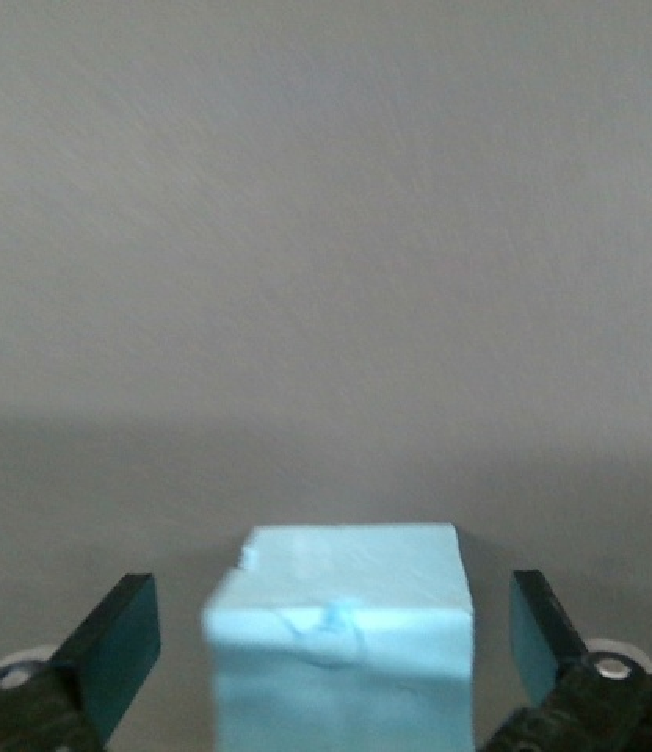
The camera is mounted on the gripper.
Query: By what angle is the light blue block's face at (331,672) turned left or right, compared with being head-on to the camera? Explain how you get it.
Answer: Normal (right, down, forward): x=-0.08, y=0.10, z=-0.99
Result: Left by 4 deg.
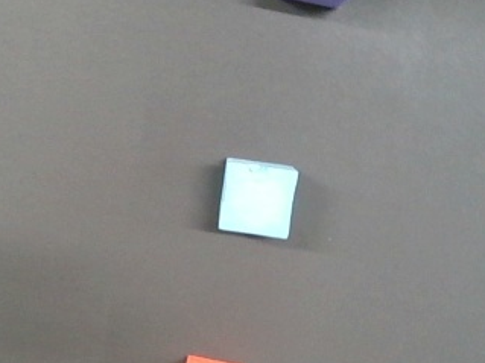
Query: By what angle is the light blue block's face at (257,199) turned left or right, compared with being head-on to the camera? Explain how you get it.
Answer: Normal (right, down, forward): x=0.02, y=0.09, z=-1.00
Result: Right by 3 deg.
